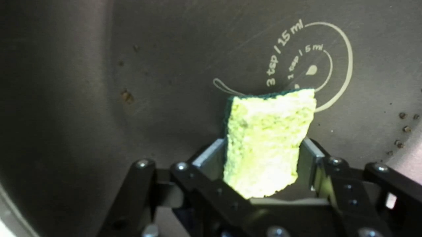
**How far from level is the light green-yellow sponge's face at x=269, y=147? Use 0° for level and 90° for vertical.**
3 degrees.

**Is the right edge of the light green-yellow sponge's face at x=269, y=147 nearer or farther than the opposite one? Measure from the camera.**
Farther.

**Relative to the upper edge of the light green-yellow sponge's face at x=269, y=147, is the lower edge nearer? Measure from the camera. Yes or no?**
No.

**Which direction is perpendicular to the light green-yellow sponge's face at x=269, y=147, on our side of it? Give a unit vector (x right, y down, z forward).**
[0.23, 0.39, -0.89]

